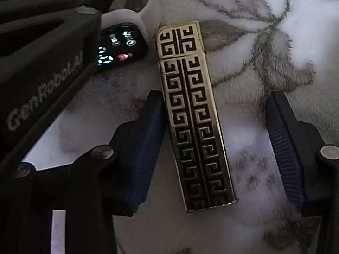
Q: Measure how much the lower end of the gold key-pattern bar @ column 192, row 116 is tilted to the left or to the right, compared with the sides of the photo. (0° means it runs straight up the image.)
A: Right by 10 deg.
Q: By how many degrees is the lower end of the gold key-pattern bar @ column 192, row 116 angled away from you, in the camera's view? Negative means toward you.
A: -8
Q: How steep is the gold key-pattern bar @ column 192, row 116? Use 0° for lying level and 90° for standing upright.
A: 0 deg.
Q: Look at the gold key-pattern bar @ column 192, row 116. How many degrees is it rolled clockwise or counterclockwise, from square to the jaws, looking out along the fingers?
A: CCW by 14 deg.
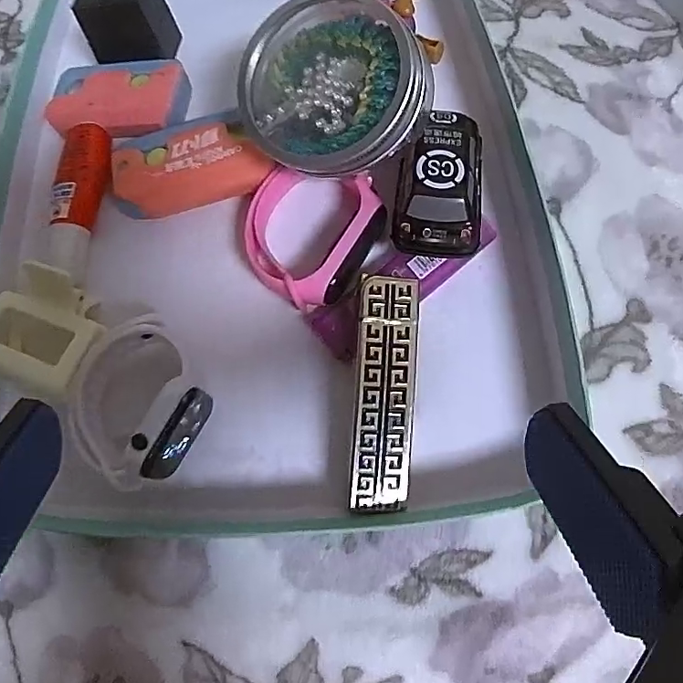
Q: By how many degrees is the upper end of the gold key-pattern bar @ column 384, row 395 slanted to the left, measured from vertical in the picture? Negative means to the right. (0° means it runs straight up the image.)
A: -2
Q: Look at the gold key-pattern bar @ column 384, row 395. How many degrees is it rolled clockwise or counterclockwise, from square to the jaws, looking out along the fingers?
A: CW by 3 deg.
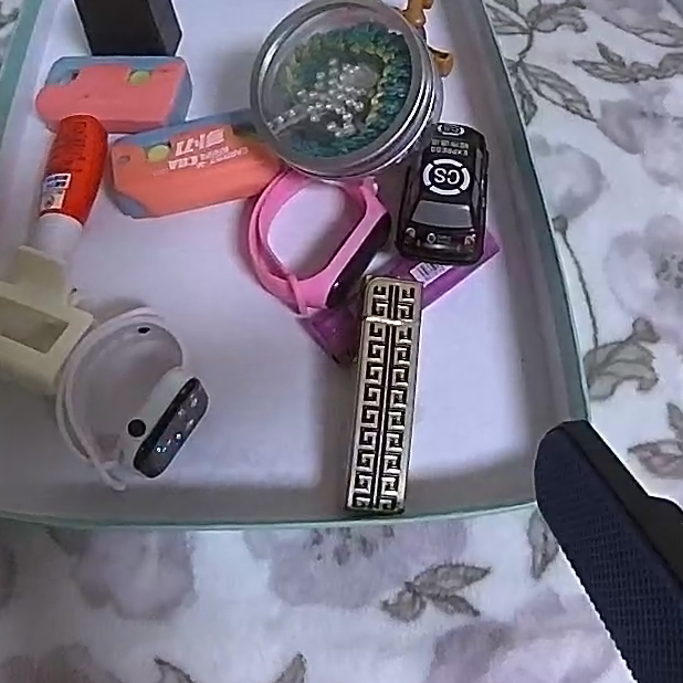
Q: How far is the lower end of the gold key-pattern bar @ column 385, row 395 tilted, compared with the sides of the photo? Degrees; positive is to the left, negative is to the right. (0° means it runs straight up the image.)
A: 5
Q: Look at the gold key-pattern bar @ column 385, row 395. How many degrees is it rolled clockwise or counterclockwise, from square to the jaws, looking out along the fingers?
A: CW by 8 deg.
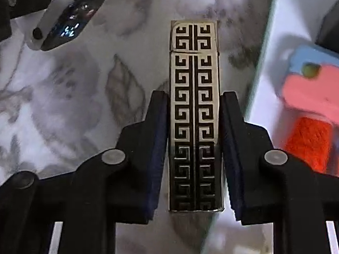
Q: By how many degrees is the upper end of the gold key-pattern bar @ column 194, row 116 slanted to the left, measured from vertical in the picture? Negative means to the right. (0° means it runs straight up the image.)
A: 0
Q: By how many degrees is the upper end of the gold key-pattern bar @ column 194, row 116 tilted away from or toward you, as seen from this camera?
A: Away by 12 deg.
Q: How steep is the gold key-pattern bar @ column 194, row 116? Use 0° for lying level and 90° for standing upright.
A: 4 deg.
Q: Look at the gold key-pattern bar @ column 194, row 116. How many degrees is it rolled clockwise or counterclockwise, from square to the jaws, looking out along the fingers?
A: CW by 1 deg.
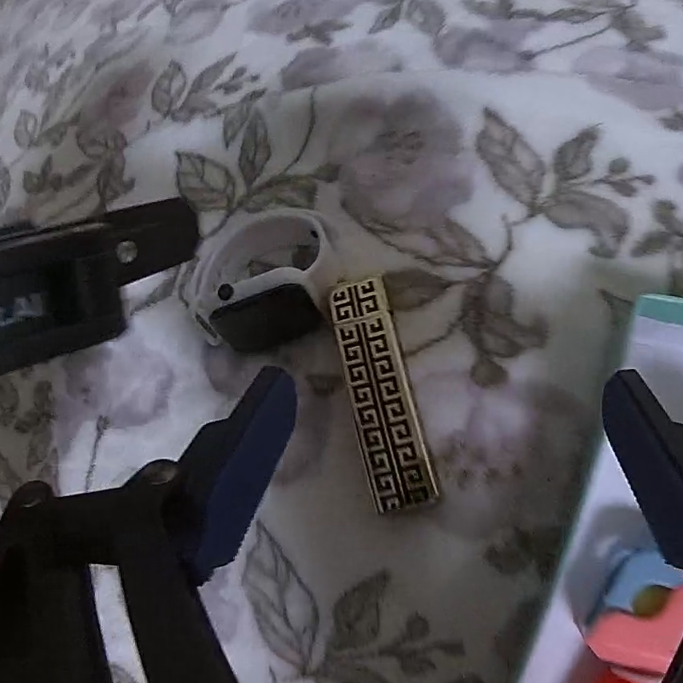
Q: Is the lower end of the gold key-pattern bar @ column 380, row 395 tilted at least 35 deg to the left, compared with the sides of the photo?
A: No.
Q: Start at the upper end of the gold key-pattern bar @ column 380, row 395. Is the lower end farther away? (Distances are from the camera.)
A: No.
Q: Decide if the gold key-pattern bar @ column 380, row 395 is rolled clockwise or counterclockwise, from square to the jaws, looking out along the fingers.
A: CCW.
